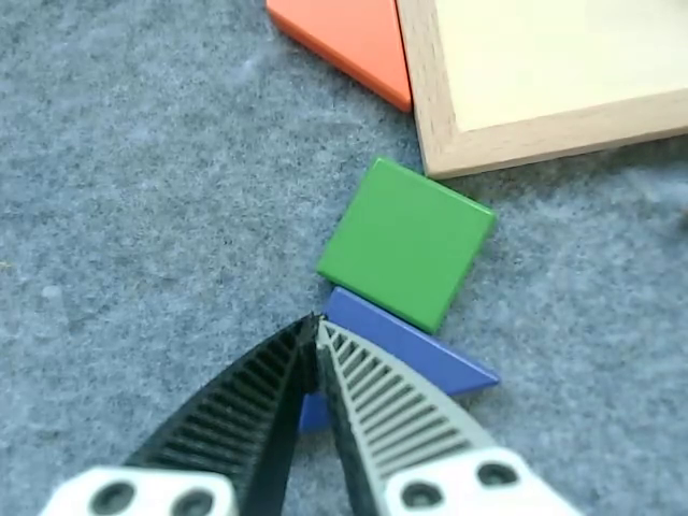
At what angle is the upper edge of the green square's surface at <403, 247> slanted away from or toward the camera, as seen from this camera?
6° away.

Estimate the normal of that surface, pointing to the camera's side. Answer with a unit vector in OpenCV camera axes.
[-0.12, -0.09, -0.99]

